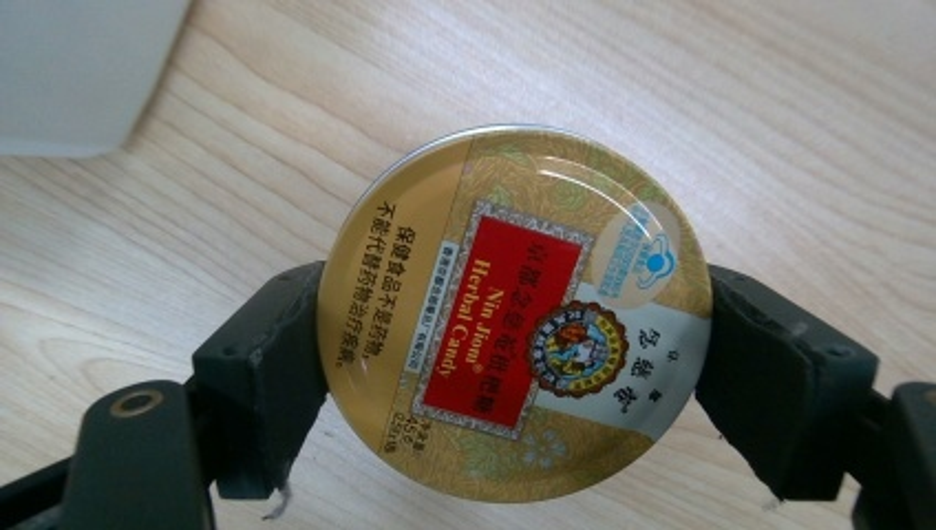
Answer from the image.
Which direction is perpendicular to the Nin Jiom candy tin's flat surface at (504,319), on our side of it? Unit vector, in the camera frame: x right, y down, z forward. x=0.00, y=0.21, z=-0.98
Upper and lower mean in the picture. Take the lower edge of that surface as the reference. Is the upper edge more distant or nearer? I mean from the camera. nearer
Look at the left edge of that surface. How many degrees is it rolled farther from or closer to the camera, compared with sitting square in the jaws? farther by 1°
